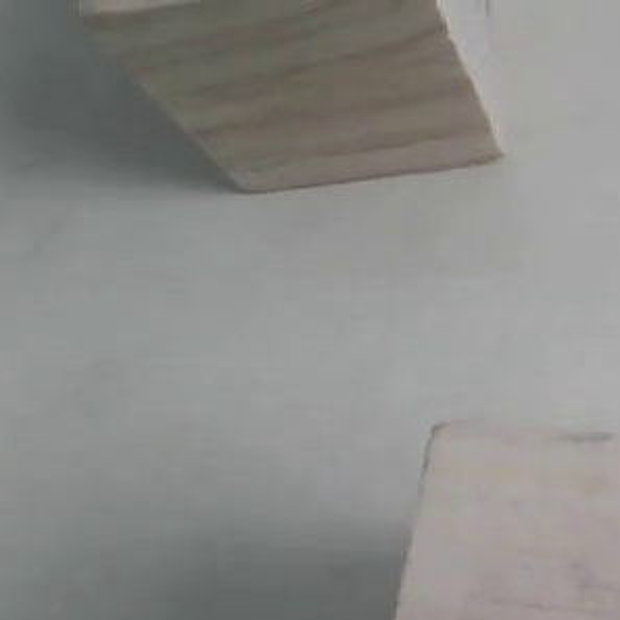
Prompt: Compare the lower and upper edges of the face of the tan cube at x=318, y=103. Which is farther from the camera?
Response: lower

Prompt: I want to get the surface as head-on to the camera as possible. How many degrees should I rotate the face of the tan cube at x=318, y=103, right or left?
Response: turn it 5 degrees right

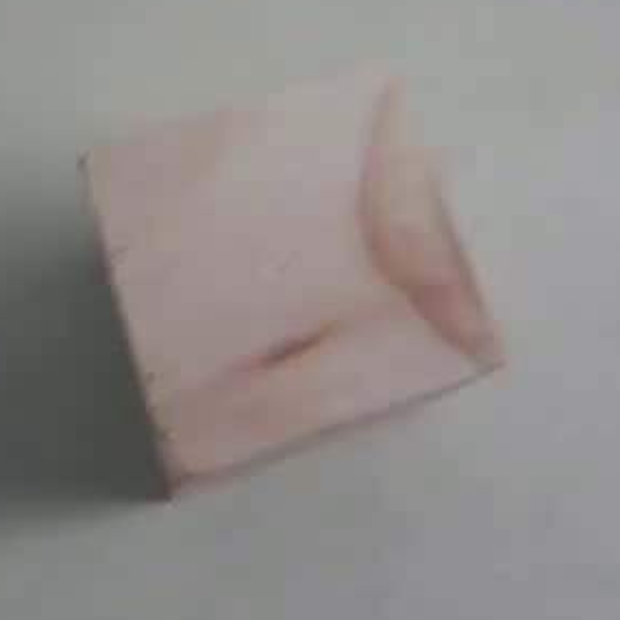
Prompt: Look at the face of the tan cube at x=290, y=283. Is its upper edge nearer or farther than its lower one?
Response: farther

